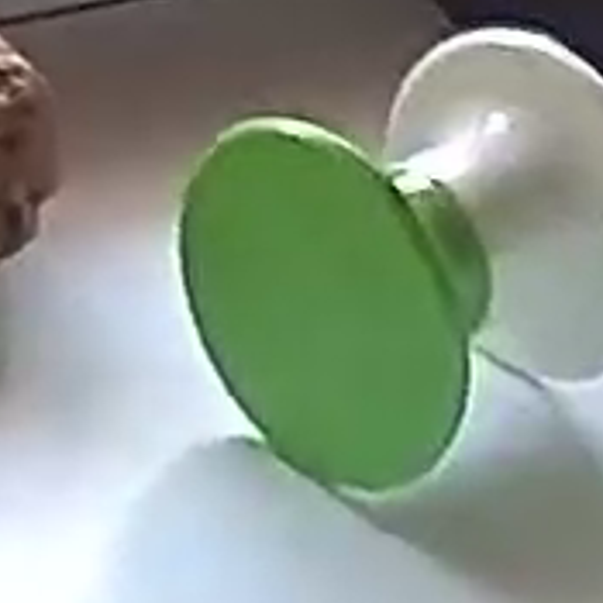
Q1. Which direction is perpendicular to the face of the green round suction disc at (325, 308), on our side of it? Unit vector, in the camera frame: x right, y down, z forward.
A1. [-0.62, 0.34, -0.71]

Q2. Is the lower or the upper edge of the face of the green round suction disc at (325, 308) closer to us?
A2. upper

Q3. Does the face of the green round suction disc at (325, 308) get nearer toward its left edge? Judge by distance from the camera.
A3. nope

